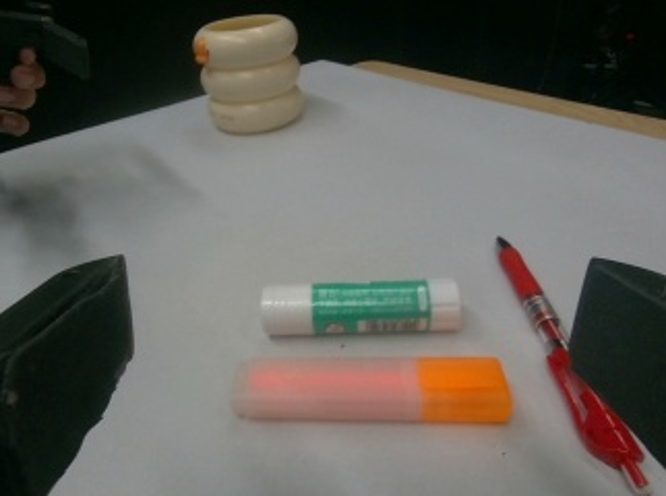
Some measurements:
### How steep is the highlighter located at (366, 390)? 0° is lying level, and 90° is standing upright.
1°

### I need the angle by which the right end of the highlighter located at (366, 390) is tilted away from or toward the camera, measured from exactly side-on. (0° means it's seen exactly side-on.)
1° toward

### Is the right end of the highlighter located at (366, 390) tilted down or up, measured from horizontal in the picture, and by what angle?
0°

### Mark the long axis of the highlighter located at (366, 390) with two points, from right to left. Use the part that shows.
(510, 391) and (233, 389)

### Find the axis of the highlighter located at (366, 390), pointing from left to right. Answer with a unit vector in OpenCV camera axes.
x=1.00, y=-0.04, z=-0.08

